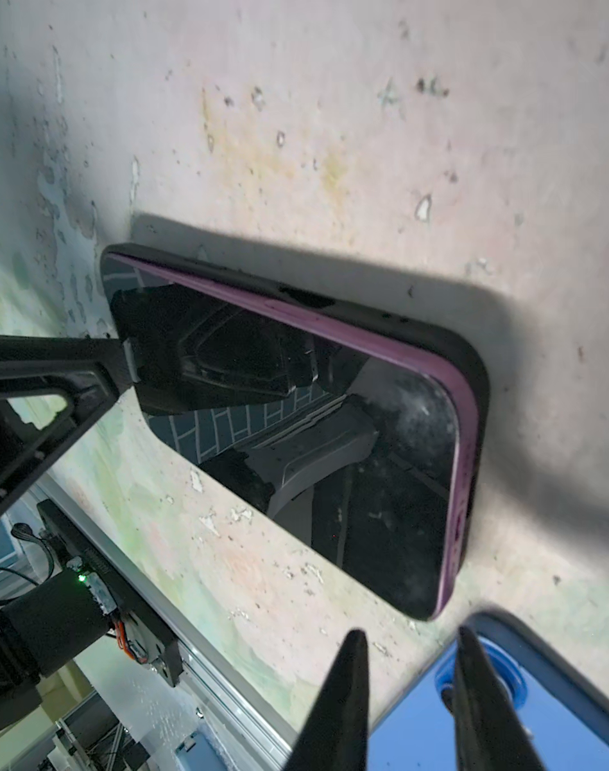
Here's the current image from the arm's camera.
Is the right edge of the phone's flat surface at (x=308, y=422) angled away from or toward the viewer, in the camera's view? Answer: Toward the viewer.
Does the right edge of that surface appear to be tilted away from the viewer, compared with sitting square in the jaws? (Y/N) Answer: N
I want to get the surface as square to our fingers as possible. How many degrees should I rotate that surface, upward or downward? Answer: 0°.
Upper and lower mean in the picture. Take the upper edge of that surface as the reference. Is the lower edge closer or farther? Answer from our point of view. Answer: Farther.
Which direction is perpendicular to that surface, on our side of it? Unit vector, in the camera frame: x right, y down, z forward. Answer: [-0.70, 0.36, -0.62]
